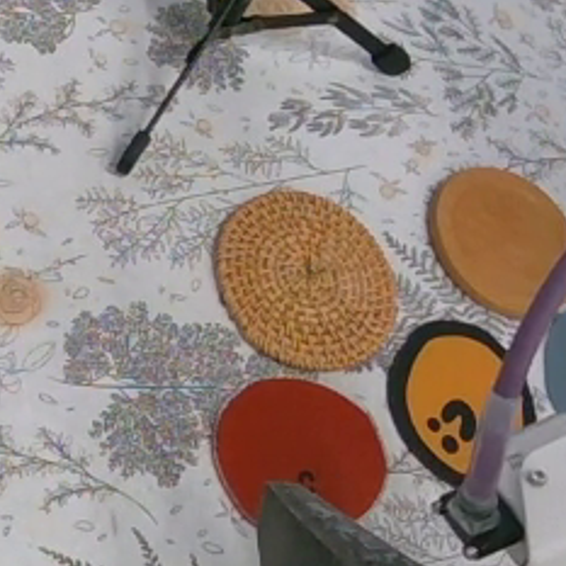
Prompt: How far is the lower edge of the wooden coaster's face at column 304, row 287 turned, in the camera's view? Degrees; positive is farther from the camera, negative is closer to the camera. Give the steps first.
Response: Normal (right, down, forward): x=0.43, y=-0.45, z=-0.78
Result: -30

